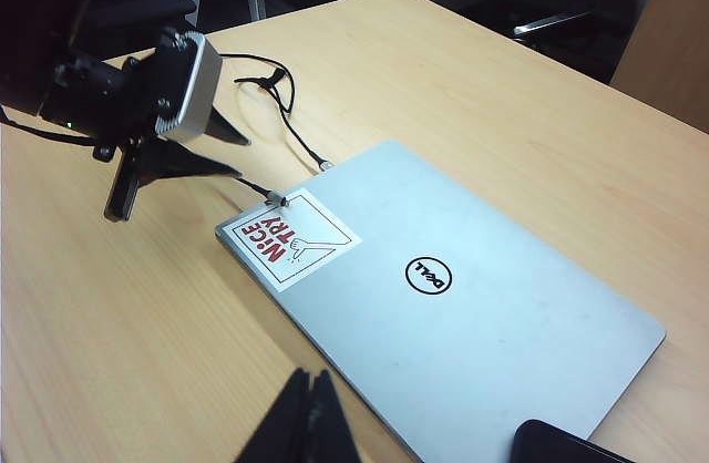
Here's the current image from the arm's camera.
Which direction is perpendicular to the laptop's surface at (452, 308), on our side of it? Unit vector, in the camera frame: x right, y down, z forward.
[0.06, -0.68, -0.73]
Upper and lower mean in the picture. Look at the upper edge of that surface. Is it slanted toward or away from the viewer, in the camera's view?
away from the viewer
